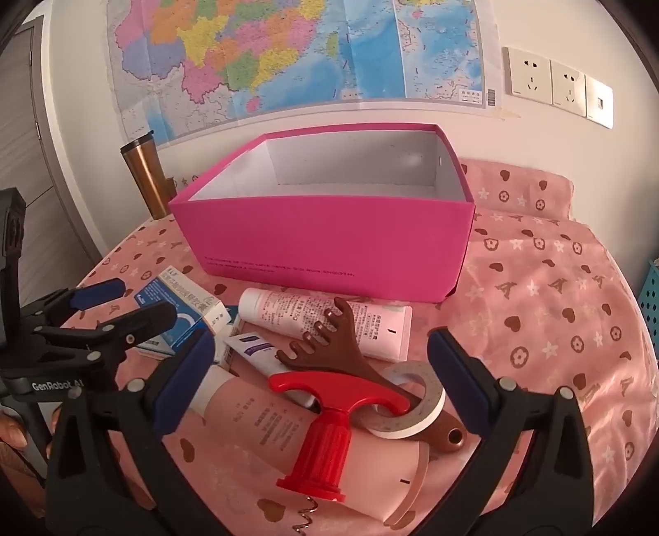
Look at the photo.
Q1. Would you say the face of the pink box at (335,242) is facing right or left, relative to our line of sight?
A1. Left.

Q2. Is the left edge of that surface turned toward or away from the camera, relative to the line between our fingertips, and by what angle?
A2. Away from the camera by 18 deg.

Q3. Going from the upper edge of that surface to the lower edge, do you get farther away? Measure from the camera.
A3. Yes.

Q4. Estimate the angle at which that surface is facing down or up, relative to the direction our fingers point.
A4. Down by 29 deg.

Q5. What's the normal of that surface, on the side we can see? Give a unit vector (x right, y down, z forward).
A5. (-0.28, 0.69, -0.67)

